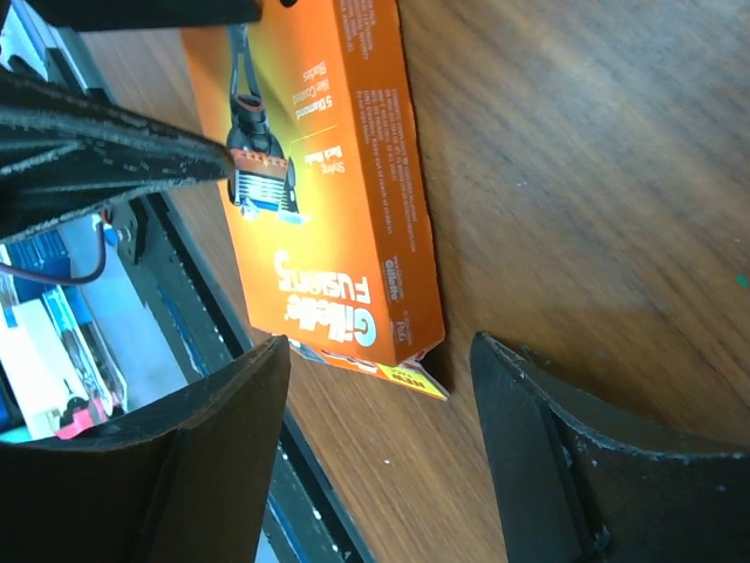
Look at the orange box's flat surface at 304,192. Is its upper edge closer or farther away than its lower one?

Closer

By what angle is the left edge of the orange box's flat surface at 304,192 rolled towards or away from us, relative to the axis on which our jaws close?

47° away from us

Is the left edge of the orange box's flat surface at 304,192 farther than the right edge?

Yes

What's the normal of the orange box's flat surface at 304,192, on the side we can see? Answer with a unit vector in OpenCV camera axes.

[-0.74, 0.27, -0.61]

